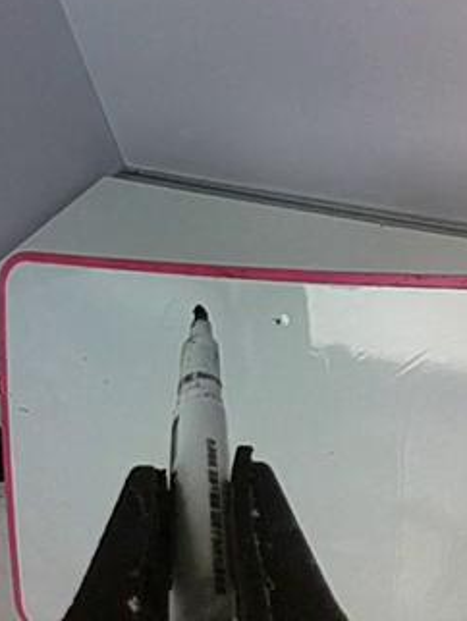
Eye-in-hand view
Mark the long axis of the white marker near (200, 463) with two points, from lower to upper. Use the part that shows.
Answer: (200, 620) and (200, 307)
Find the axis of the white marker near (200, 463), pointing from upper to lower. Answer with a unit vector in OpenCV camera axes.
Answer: (0.05, 0.48, -0.88)
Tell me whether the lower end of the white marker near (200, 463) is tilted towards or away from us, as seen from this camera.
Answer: towards us
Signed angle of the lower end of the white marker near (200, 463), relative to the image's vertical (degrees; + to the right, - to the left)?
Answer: 0
